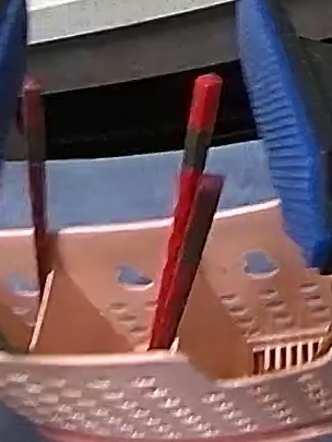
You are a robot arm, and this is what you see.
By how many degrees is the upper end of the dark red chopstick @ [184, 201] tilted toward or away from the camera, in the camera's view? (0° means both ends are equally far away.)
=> 43 degrees toward the camera.
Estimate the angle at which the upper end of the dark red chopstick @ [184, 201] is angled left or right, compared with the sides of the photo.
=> 12 degrees right.
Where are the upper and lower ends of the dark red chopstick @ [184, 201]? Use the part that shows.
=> [211, 72] and [154, 328]
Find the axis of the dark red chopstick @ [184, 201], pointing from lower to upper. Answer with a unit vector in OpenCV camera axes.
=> [0.14, -0.72, -0.68]
